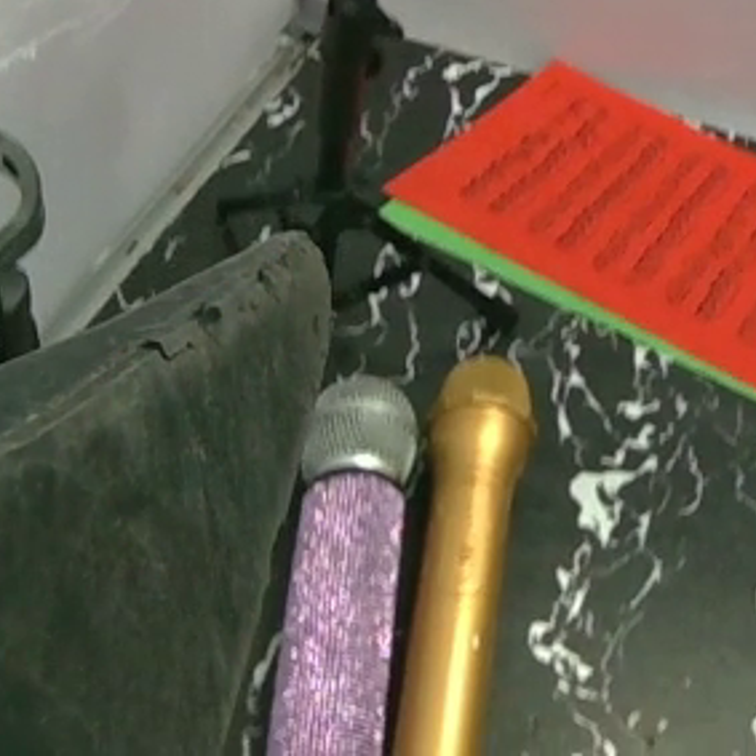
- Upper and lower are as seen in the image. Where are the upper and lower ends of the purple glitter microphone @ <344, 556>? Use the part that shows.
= <367, 377> and <320, 755>
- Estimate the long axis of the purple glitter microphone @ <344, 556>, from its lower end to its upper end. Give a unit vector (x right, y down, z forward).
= x=0.07, y=-0.75, z=0.65
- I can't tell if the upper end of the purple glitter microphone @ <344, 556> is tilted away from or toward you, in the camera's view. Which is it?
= Away.
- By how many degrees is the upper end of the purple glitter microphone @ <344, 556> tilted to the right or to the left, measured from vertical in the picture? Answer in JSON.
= {"direction": "right", "degrees": 7}
